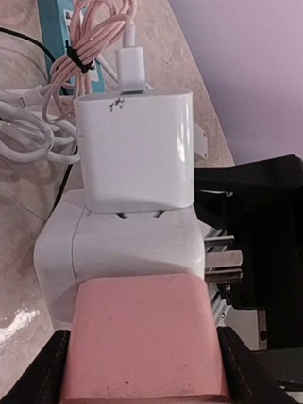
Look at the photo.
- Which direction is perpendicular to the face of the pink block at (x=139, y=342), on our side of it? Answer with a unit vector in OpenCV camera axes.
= [-0.07, -0.86, -0.51]
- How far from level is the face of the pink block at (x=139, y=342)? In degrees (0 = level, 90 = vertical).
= 68 deg
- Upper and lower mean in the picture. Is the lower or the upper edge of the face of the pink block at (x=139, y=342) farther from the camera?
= Upper
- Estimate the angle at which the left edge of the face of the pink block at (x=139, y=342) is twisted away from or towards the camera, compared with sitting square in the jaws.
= 4 deg away
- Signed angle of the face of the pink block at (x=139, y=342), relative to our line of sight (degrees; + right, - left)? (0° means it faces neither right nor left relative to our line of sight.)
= -6
